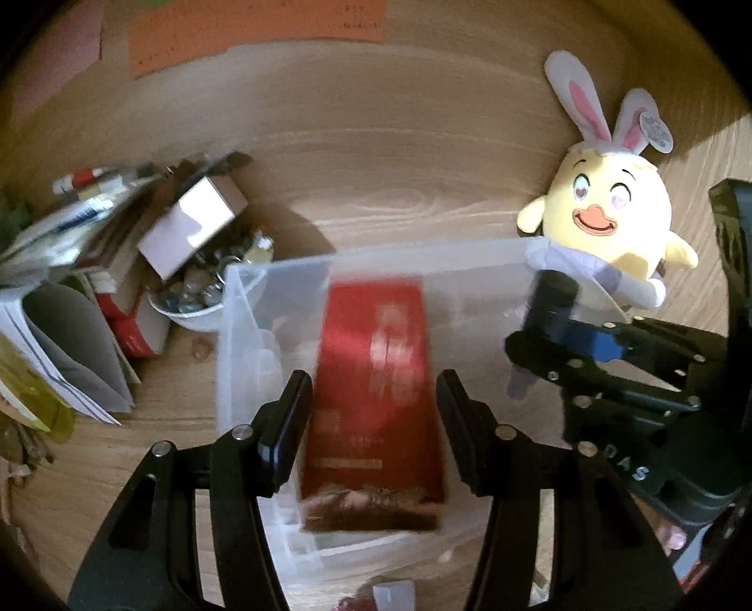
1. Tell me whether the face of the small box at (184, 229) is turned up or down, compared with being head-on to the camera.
down
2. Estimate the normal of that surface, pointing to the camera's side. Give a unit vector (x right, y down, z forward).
(0.32, 0.48, -0.82)
